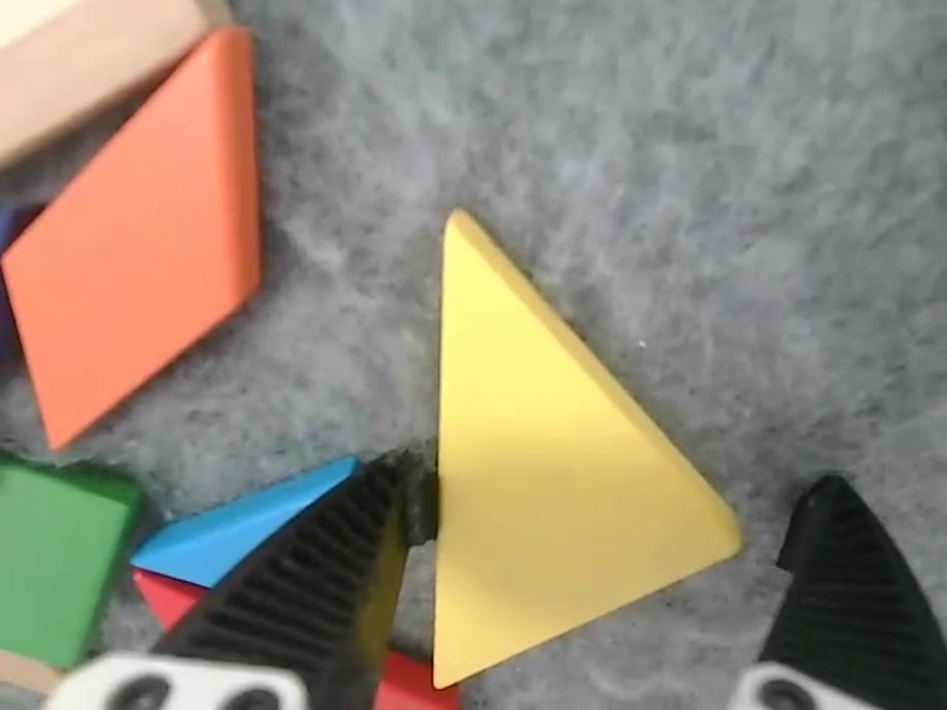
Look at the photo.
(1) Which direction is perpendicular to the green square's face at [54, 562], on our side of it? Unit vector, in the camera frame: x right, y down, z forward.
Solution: (0.05, 0.22, -0.97)
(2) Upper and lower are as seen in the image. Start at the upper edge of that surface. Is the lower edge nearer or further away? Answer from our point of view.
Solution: further away
